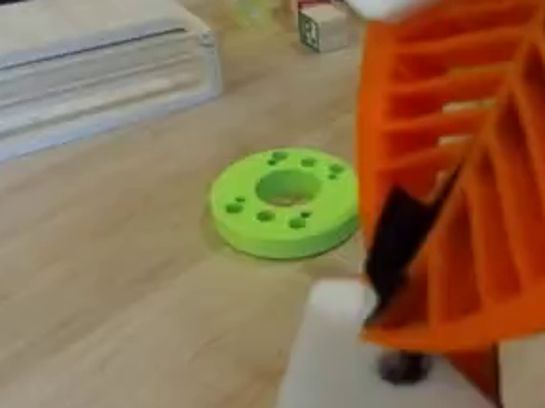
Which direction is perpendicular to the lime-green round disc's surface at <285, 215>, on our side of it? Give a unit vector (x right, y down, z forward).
[-0.09, -0.77, -0.63]
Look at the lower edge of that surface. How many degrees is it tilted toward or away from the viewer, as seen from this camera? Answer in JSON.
{"direction": "toward", "degrees": 50}
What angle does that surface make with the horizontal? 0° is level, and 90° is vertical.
1°
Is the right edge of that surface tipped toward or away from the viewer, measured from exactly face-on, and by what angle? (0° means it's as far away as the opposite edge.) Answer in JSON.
{"direction": "toward", "degrees": 7}
